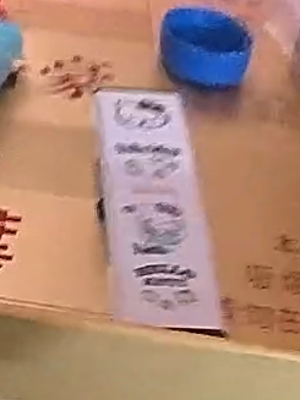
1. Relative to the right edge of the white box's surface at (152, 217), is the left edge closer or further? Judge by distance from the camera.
Closer
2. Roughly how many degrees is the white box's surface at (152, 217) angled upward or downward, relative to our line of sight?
42 degrees up
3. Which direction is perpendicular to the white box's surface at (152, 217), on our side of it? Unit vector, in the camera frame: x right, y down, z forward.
[0.15, -0.67, -0.72]
